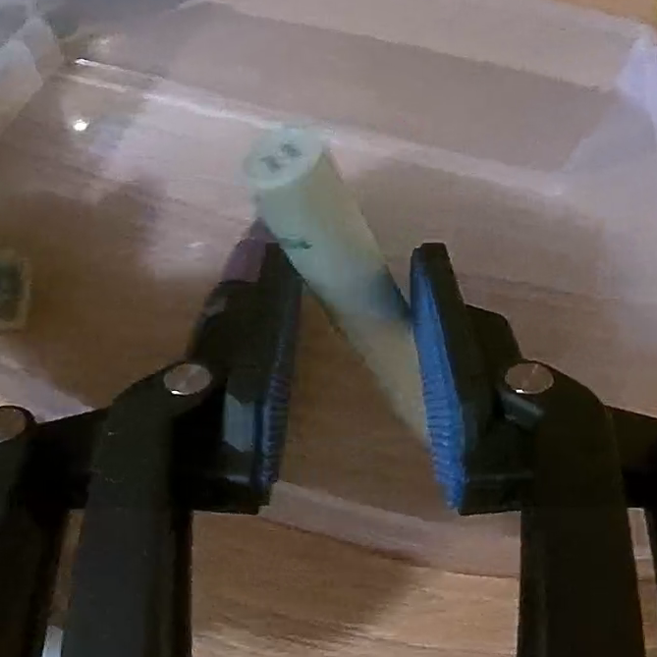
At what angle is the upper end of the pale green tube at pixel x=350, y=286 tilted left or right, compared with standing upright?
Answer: left by 28 degrees
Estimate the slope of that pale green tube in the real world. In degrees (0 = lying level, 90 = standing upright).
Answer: 60 degrees
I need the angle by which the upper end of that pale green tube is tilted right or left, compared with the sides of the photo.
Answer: left by 30 degrees
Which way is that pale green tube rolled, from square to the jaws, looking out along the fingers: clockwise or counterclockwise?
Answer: counterclockwise
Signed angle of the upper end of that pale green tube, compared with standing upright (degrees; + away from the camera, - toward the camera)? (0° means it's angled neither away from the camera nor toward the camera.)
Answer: 12
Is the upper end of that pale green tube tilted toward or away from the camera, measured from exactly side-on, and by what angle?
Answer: toward the camera by 45 degrees
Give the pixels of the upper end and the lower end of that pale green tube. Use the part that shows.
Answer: x=266, y=133 and x=438, y=435
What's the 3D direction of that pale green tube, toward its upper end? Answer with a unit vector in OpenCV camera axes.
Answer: x=-0.39, y=-0.62, z=-0.68
